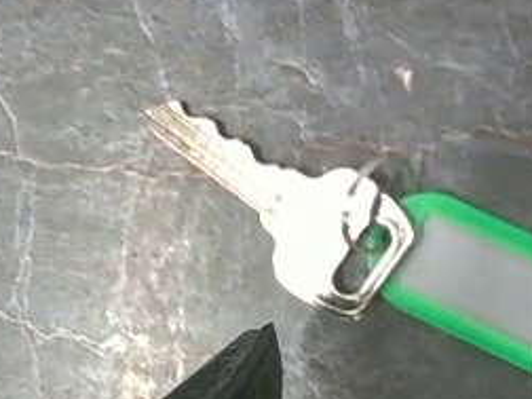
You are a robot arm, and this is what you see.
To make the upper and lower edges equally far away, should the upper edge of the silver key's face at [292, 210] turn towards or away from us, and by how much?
0 deg
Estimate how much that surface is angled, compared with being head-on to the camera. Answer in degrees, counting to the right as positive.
-14
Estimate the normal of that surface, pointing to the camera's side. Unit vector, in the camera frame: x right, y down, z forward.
[-0.27, -0.02, -0.96]
